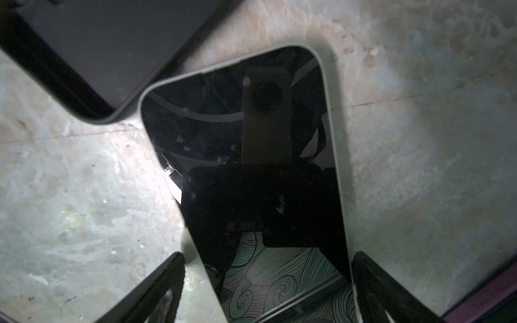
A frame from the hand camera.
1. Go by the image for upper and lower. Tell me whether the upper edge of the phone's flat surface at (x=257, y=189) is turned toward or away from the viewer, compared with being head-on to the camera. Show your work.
Normal (right, down, forward): [-0.01, 0.25, -0.97]
Result: Toward the viewer
